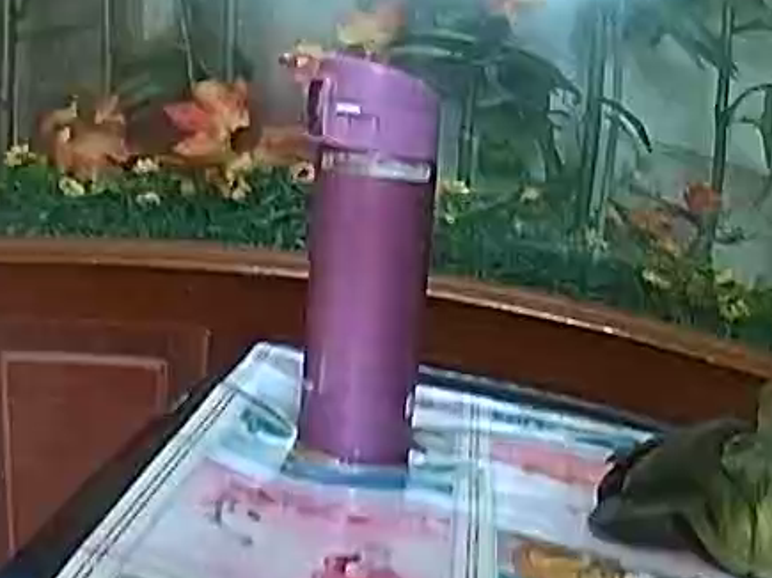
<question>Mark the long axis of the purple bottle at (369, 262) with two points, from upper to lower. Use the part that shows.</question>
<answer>(381, 59) and (350, 468)</answer>
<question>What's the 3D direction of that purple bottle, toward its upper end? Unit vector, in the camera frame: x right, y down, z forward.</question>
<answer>[0.11, -0.98, -0.18]</answer>
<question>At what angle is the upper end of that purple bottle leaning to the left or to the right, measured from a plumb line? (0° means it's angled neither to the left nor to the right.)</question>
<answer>4 degrees to the left.</answer>
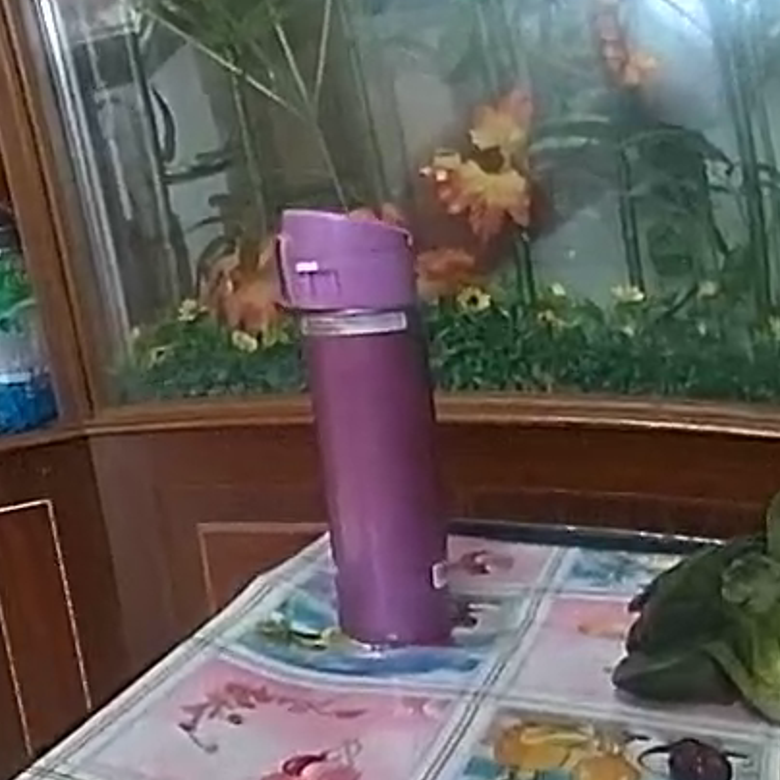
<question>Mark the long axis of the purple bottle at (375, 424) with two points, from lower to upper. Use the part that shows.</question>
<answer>(393, 645) and (345, 205)</answer>
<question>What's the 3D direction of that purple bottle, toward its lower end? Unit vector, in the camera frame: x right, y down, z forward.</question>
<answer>[0.07, 0.99, 0.15]</answer>
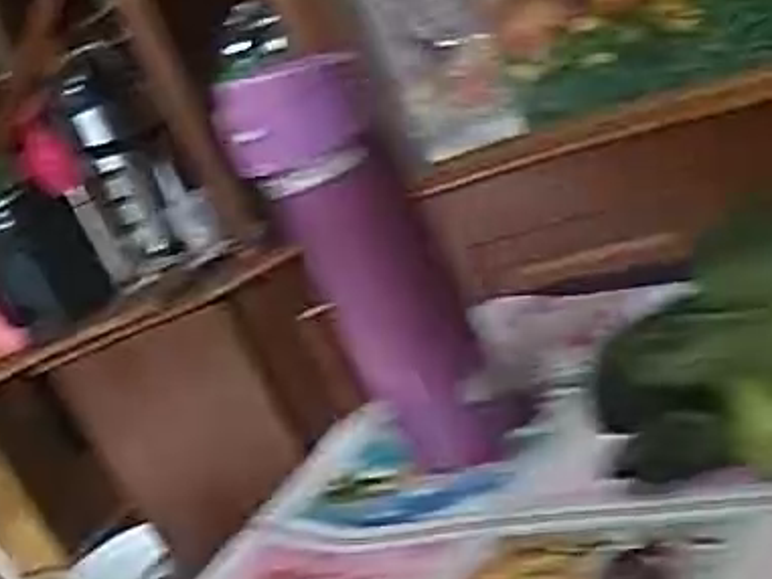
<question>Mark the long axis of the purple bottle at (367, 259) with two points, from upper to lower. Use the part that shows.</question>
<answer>(258, 53) and (480, 466)</answer>
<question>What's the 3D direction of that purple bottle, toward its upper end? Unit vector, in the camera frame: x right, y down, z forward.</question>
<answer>[-0.47, -0.86, -0.21]</answer>
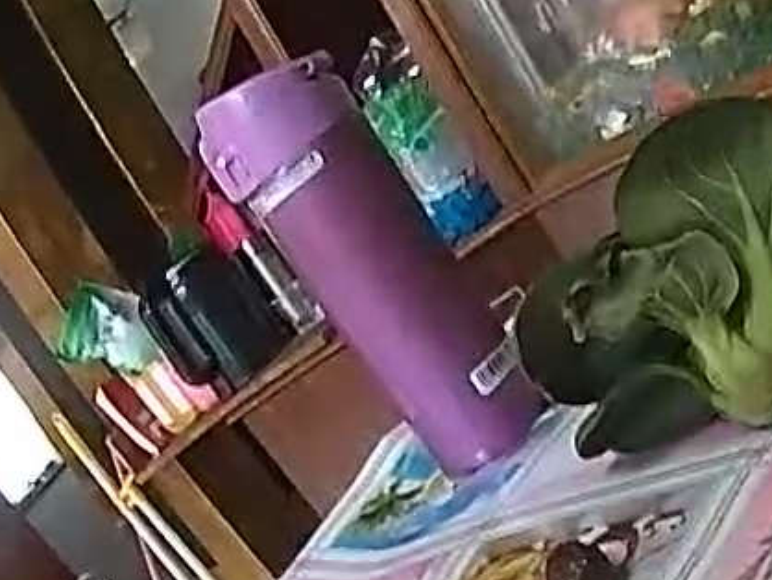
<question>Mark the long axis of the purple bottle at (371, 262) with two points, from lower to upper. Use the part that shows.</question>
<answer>(509, 453) and (245, 71)</answer>
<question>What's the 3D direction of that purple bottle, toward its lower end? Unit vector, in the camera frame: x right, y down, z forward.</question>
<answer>[0.60, 0.79, 0.09]</answer>
